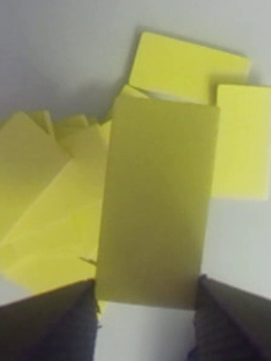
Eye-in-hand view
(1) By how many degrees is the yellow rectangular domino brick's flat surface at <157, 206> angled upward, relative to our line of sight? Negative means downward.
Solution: -7
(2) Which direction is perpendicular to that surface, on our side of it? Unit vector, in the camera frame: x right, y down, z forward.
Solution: [-0.03, 0.07, -1.00]
